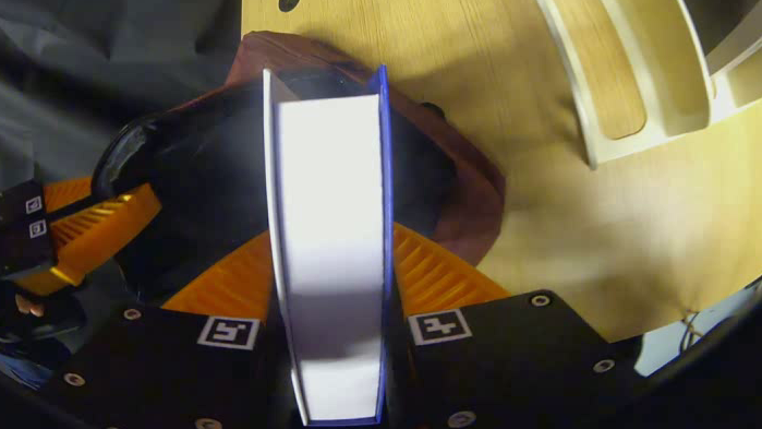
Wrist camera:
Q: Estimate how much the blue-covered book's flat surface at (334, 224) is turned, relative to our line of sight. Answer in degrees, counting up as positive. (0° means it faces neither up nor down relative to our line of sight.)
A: -14
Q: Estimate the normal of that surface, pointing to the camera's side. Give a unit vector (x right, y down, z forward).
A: x=0.08, y=0.22, z=-0.97
